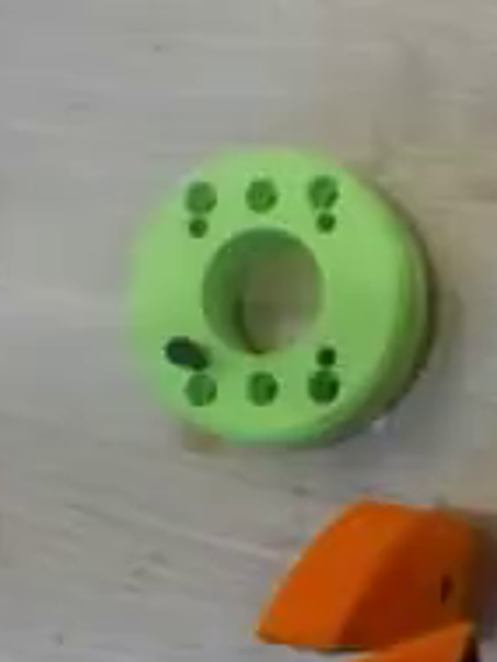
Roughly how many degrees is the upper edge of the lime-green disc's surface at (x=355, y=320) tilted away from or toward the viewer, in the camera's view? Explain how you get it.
Normal (right, down, forward): x=-0.48, y=-0.19, z=-0.86
Result: away by 13°
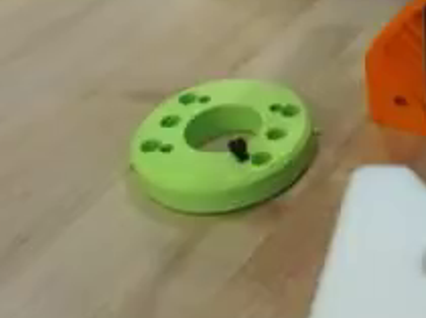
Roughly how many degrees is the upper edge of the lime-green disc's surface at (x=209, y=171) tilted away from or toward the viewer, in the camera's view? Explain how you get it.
Normal (right, down, forward): x=-0.22, y=-0.72, z=-0.65
Result: away by 47°
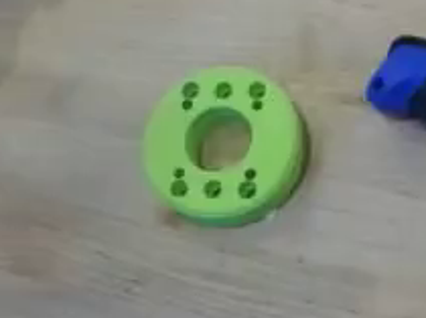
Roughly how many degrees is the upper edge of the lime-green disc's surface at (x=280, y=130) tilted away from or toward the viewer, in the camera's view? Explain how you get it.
Normal (right, down, forward): x=-0.33, y=-0.37, z=-0.87
Result: away by 25°
